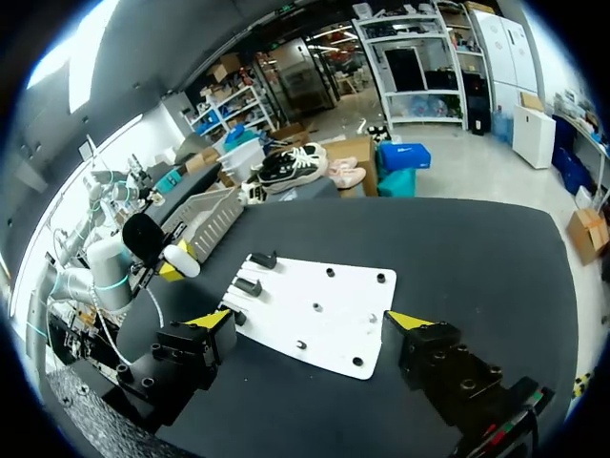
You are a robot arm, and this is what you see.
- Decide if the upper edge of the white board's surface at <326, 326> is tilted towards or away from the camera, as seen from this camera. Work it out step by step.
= Normal (right, down, forward): (-0.37, -0.69, -0.62)
Result: away from the camera
